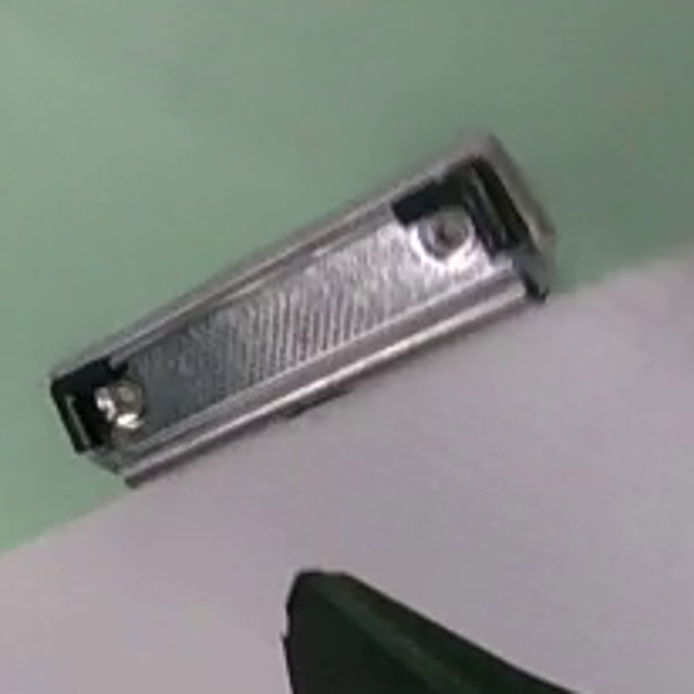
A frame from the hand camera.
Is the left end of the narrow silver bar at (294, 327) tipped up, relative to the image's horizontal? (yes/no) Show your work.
Ends: left (68, 432); right (543, 212)
Result: no
